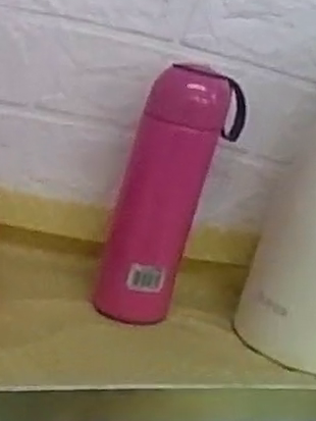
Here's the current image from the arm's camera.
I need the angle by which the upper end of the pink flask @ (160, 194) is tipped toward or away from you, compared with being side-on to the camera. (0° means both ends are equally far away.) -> 10° toward me
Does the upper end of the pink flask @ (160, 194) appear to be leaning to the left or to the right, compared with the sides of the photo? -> to the right
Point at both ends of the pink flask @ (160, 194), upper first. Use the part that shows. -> (208, 69) and (121, 323)
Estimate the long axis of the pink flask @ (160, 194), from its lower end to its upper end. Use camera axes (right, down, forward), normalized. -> (0.29, -0.94, -0.18)
